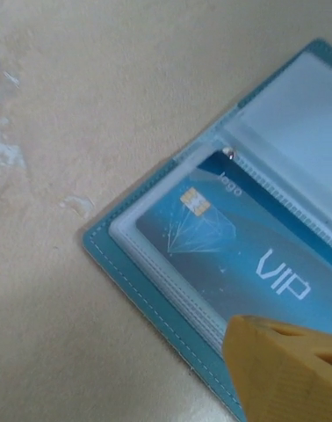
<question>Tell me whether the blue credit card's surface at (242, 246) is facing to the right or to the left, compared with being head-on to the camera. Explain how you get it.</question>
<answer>Normal (right, down, forward): (0.28, -0.29, -0.91)
Result: right</answer>
